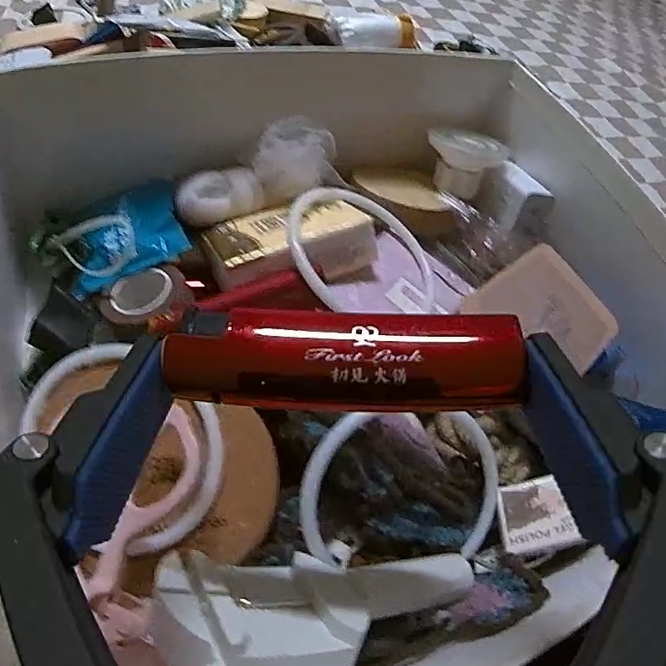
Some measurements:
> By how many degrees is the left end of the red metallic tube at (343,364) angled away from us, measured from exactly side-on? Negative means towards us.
-2
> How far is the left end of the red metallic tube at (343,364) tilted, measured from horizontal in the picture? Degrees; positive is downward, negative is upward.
-1
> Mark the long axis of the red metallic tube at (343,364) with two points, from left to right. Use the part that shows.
(161,353) and (526,360)
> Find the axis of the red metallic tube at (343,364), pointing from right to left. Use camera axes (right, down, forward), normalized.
x=-1.00, y=-0.02, z=0.00
